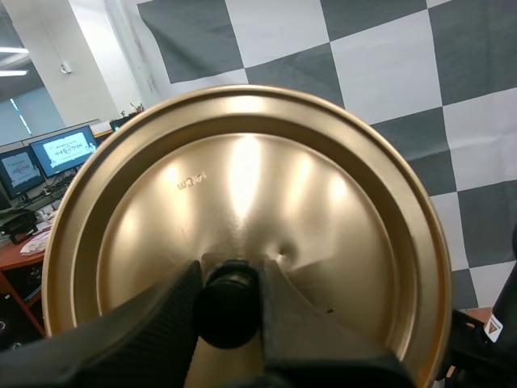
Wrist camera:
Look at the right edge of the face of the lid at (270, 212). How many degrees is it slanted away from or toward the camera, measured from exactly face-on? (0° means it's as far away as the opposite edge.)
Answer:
0°
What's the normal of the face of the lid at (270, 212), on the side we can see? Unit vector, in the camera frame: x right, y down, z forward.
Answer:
(-0.04, -0.05, -1.00)
